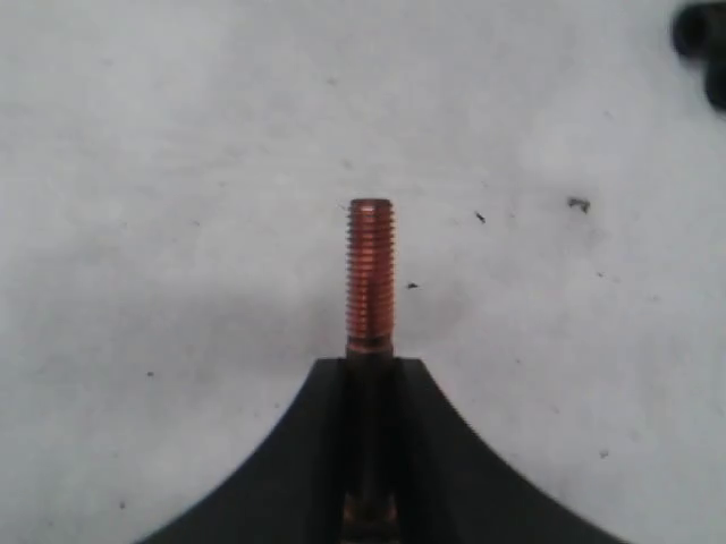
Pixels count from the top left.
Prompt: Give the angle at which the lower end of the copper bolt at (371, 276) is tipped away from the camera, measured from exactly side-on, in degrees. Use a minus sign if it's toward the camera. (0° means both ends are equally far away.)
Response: 3

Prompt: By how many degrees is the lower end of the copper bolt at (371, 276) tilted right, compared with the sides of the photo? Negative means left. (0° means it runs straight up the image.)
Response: -2

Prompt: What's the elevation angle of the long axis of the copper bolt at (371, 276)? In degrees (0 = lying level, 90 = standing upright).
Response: 2 degrees.

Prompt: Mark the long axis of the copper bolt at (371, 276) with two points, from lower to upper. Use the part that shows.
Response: (369, 354) and (373, 198)

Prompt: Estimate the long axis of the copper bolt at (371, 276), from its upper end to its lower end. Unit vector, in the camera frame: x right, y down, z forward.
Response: [-0.03, 1.00, 0.05]

